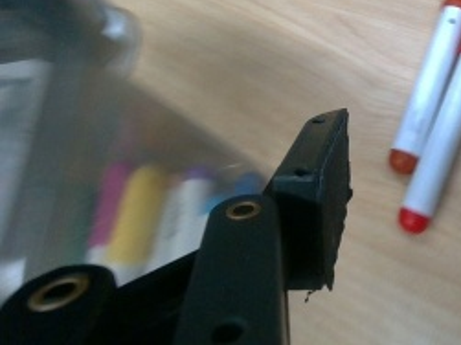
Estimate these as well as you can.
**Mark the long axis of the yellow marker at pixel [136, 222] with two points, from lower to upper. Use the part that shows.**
[119, 283] and [152, 165]

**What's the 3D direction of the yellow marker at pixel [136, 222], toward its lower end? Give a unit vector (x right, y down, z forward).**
[-0.18, 0.97, -0.15]

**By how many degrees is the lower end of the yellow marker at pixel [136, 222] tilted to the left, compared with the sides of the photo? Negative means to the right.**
16

